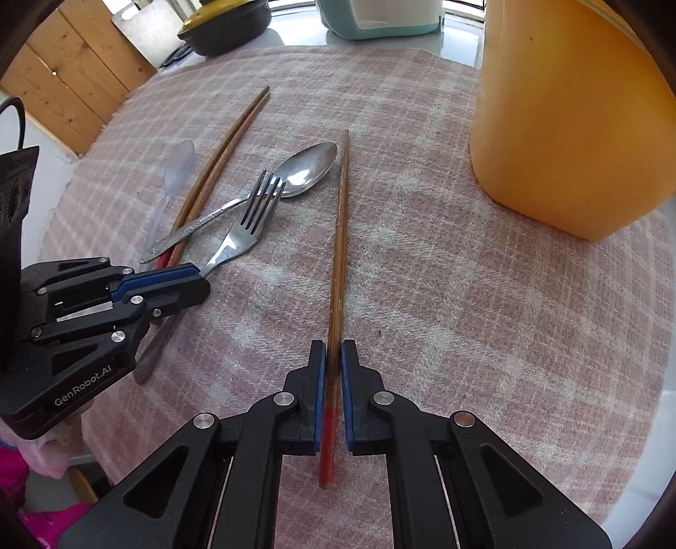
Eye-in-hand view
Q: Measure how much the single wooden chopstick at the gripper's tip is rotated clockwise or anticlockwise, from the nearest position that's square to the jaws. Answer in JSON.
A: {"direction": "clockwise", "degrees": 4}
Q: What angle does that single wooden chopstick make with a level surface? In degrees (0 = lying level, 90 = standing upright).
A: 3°
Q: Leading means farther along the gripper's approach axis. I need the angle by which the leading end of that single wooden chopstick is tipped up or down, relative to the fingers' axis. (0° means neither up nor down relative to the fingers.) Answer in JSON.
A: {"direction": "up", "degrees": 58}
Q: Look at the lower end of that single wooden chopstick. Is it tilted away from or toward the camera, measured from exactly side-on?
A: Toward
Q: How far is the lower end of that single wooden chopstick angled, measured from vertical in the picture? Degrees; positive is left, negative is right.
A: 3
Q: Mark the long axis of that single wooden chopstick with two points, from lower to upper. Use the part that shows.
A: (326, 488) and (346, 129)
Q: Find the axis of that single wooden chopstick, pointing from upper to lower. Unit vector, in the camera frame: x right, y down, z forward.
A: (-0.05, 0.95, -0.31)
